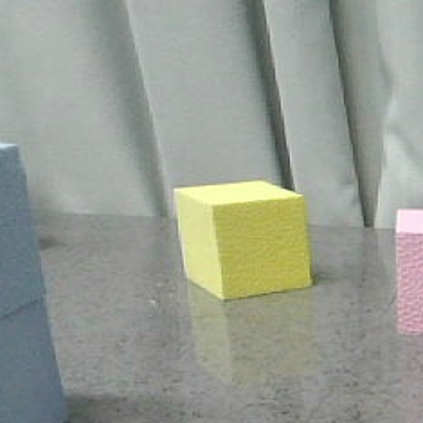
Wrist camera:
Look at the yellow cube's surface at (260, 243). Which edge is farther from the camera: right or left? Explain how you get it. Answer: Normal (right, down, forward): x=0.32, y=0.17, z=-0.93
Result: the right edge
